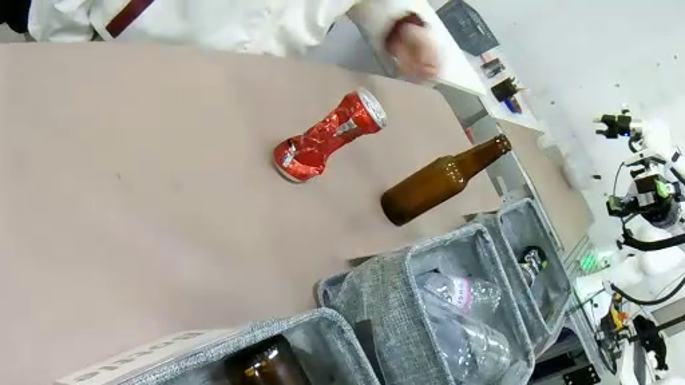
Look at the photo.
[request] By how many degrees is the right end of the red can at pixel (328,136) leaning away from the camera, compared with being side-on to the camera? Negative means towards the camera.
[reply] -24
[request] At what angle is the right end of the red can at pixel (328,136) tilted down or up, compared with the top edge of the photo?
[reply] 39 degrees up.
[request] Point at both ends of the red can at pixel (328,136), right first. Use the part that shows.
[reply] (376,99) and (281,175)
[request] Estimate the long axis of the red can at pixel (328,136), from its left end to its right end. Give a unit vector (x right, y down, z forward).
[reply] (0.72, -0.53, -0.45)
